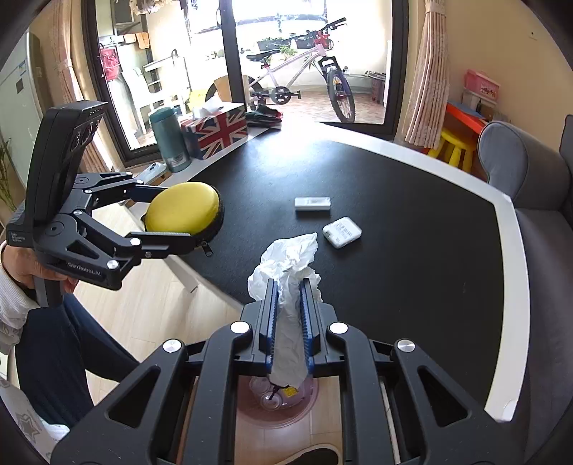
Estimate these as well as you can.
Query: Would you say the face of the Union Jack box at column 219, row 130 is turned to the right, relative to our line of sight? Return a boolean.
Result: True
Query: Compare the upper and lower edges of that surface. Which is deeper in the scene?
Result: Lower.
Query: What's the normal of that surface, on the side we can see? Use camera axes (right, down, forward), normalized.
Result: [0.79, 0.43, -0.44]
